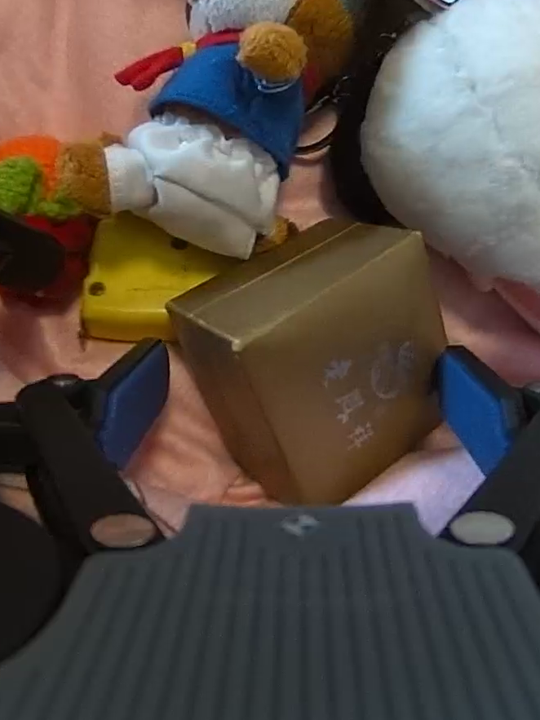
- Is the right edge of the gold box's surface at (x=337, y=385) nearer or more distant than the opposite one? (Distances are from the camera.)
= more distant
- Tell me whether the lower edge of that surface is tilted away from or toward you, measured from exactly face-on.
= away from me
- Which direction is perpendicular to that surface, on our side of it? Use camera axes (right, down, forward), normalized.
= [0.43, 0.22, -0.88]
